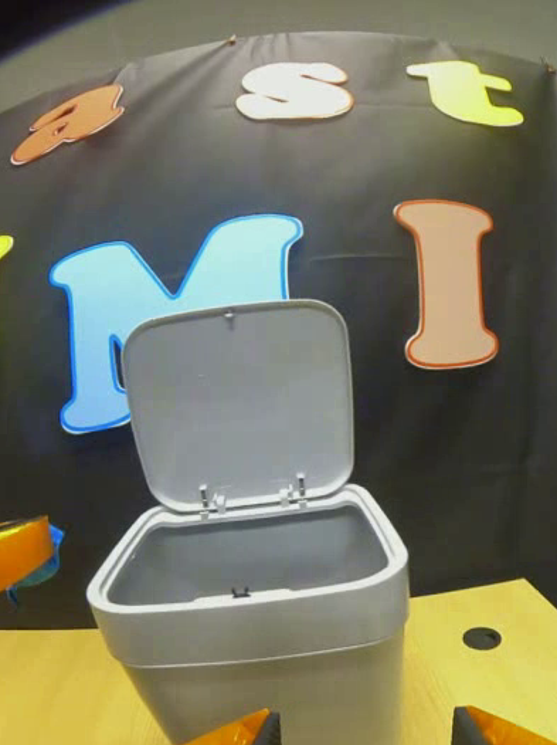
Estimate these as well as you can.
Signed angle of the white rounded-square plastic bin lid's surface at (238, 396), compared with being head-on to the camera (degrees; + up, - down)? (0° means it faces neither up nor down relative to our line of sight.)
-10
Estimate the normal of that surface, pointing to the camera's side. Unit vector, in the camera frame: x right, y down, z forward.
[0.02, 0.11, -0.99]
